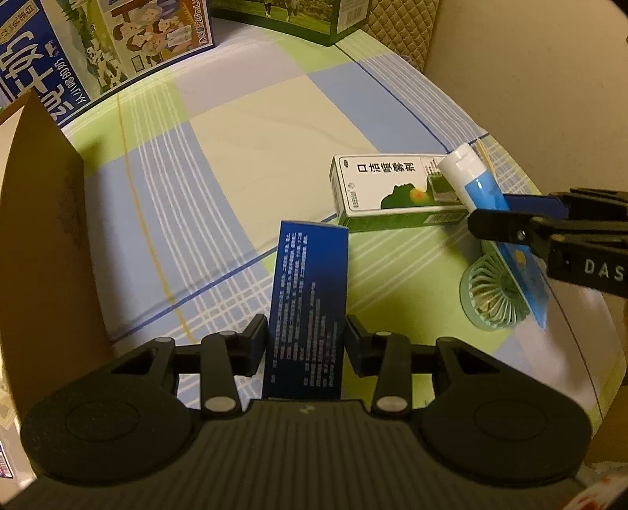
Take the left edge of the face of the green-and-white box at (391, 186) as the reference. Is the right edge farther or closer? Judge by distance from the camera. farther
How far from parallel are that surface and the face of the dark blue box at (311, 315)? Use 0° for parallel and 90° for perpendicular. 0°
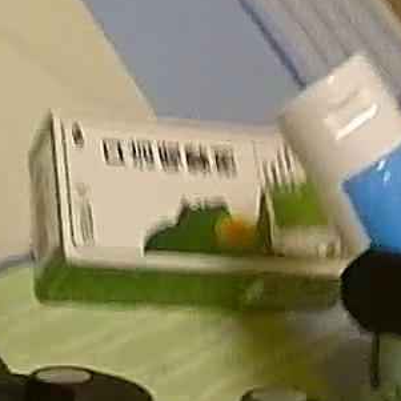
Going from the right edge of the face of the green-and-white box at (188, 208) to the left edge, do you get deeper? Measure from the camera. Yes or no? no
